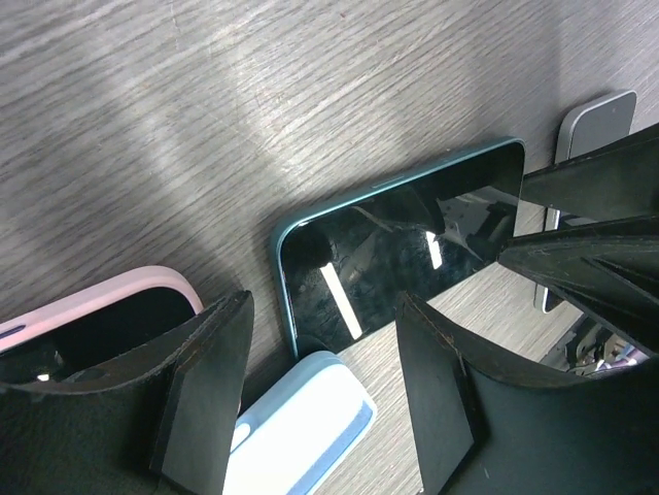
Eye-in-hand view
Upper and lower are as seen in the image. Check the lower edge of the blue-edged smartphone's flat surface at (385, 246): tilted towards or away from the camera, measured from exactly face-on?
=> Away
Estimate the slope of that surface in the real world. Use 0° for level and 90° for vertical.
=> 0 degrees
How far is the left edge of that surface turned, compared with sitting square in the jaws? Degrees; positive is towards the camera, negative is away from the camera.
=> 32
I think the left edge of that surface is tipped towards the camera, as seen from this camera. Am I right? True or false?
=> True
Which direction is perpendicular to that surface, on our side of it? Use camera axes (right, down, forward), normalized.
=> x=0.55, y=0.34, z=-0.76
